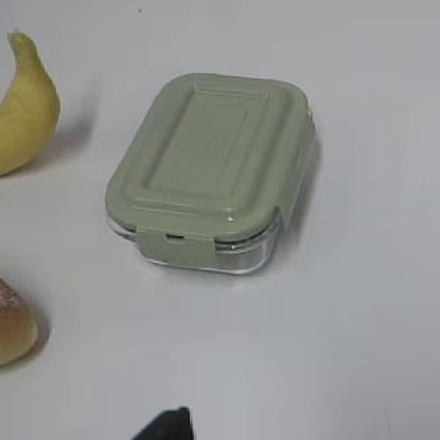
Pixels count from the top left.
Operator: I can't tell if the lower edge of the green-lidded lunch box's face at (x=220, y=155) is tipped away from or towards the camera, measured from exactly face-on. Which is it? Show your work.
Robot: Normal (right, down, forward): x=-0.14, y=-0.66, z=-0.73
Result: towards the camera
